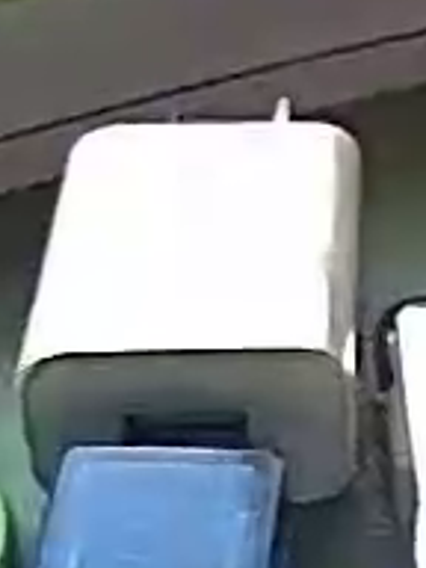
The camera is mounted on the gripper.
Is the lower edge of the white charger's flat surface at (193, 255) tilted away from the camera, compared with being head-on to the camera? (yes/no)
No
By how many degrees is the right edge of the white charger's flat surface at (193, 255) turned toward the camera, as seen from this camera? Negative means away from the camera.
8
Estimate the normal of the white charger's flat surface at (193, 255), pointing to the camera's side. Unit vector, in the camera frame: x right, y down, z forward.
[-0.08, -0.80, -0.60]
